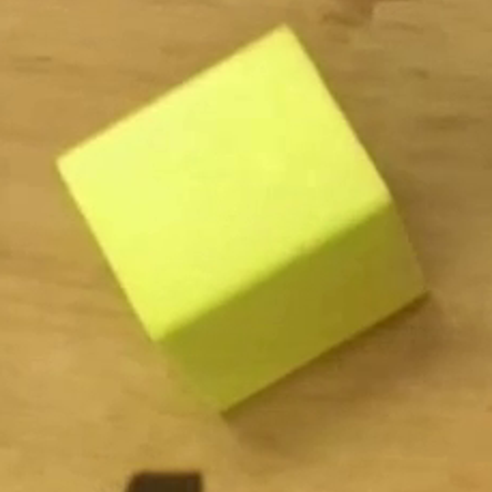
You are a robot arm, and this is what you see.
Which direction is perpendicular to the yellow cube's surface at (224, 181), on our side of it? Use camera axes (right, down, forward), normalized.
x=-0.20, y=-0.29, z=-0.94
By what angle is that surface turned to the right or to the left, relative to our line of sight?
13 degrees to the left
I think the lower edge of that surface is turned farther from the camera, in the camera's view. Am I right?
No
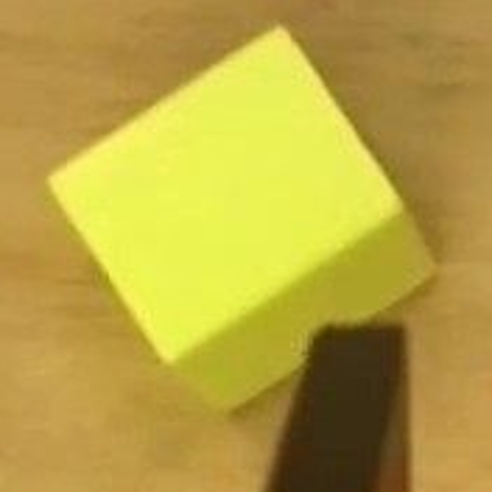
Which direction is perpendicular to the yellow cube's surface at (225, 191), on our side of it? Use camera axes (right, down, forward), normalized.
x=-0.16, y=-0.16, z=-0.97
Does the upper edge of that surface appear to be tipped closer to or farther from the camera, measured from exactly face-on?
Farther from the camera
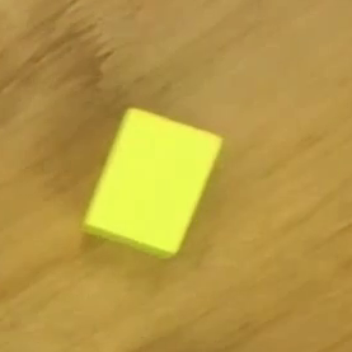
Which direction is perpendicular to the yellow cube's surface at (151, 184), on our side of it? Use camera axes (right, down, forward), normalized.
x=0.23, y=-0.08, z=-0.97
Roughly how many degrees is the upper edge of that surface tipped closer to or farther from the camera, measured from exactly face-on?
4 degrees farther from the camera
